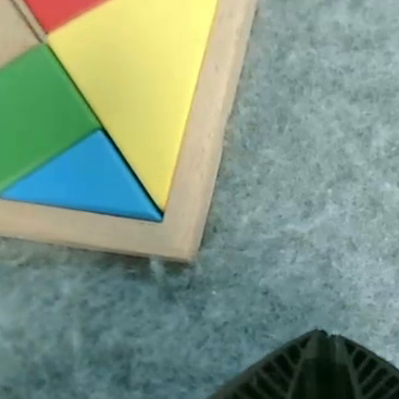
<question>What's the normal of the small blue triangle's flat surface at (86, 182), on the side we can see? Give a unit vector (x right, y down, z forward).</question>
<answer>[-0.28, -0.29, -0.92]</answer>
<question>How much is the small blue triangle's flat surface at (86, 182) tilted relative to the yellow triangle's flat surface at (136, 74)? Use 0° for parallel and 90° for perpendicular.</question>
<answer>1°</answer>
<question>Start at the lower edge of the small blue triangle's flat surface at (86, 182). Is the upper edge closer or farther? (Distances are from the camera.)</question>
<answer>farther</answer>
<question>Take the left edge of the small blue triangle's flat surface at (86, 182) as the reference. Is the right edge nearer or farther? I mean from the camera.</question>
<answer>nearer</answer>
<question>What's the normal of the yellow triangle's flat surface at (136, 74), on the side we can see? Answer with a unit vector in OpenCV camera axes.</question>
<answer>[-0.25, -0.29, -0.92]</answer>
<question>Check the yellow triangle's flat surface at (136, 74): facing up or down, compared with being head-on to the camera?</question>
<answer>up</answer>
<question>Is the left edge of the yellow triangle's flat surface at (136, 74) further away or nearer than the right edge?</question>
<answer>further away</answer>
